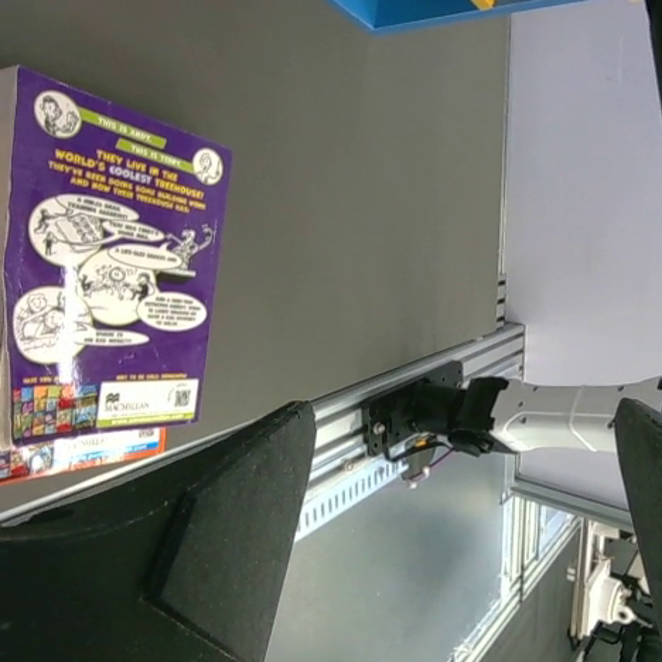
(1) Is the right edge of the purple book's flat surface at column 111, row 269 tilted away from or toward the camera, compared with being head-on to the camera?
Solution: Away.
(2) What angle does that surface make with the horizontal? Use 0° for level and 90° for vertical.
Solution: 3°.
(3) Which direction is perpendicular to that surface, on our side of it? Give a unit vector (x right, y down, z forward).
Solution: [0.74, 0.13, -0.66]
